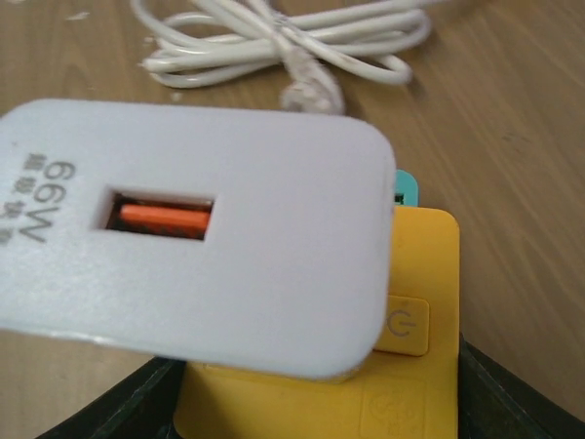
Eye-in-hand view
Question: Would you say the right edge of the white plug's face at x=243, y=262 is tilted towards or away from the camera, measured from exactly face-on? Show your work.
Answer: Normal (right, down, forward): [-0.09, -0.37, -0.93]
Result: Towards.

